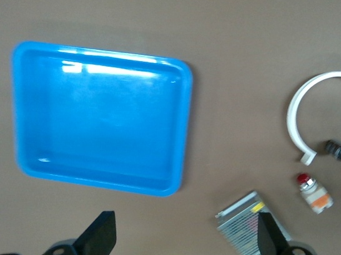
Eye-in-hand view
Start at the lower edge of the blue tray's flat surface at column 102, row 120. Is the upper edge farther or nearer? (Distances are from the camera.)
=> Nearer
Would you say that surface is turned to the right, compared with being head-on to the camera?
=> Nope
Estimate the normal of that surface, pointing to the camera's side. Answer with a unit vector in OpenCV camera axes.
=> (-0.18, 0.19, -0.96)
